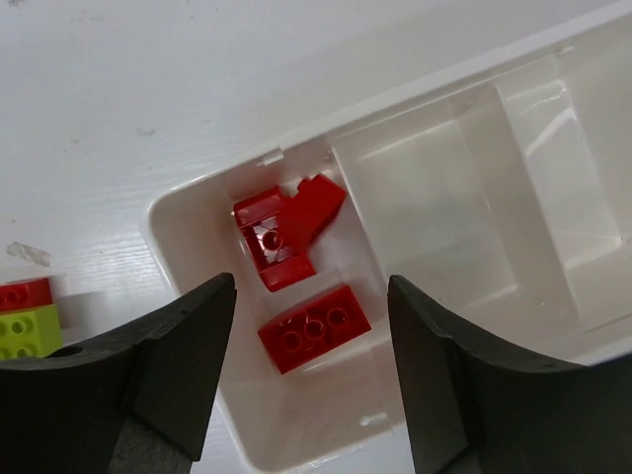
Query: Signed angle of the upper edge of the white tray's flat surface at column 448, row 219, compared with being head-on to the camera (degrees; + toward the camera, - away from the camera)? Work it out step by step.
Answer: Normal (right, down, forward): [0.00, 0.06, -1.00]
Result: 1
